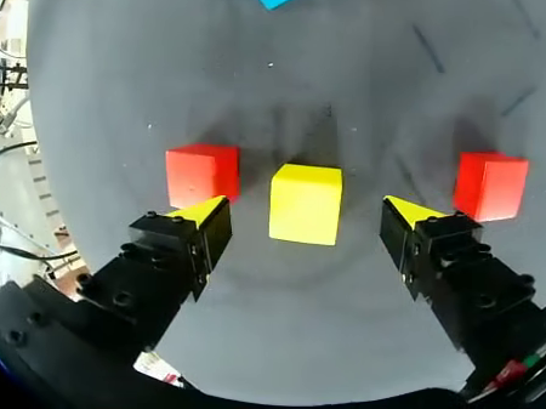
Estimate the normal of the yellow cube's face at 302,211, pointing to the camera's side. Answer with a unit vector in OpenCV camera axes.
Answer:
[-0.26, 0.36, -0.89]
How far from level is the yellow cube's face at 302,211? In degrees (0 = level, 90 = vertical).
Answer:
0°
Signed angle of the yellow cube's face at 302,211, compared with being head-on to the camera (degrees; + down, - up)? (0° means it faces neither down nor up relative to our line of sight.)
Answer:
23
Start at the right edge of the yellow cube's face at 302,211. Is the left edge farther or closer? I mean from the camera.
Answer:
Farther
